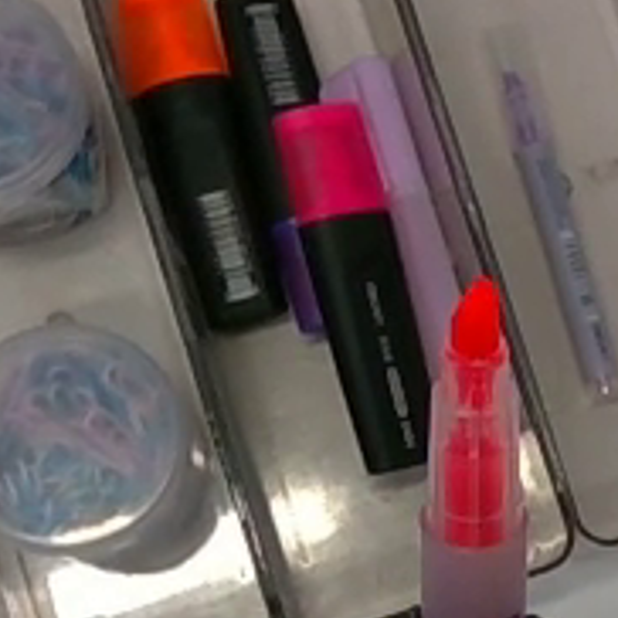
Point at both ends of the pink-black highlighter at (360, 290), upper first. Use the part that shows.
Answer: (313, 104) and (406, 469)
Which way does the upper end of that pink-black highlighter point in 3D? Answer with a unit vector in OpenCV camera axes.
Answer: x=-0.24, y=-0.96, z=0.13
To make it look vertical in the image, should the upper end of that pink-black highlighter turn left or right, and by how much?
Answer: turn it 14° right
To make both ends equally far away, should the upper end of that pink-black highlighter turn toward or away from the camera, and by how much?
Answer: turn it 8° toward the camera
